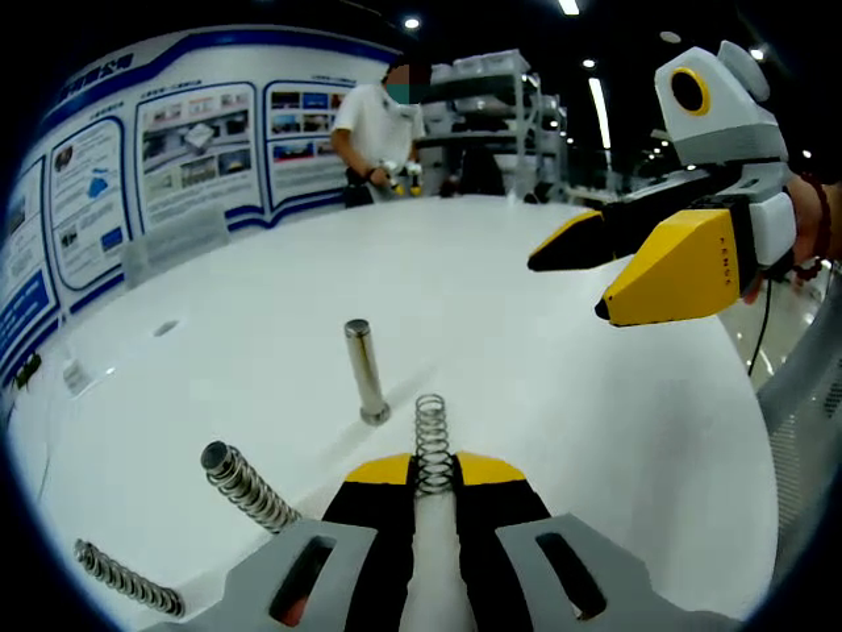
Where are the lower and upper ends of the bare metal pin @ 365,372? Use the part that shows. 378,424 and 354,319
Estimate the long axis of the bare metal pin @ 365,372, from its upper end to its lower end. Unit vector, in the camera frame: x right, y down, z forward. [0.05, 0.87, 0.50]
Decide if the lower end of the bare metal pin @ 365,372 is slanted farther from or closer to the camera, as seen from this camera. Farther from the camera
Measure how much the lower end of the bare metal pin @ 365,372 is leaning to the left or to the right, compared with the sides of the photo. 13° to the right
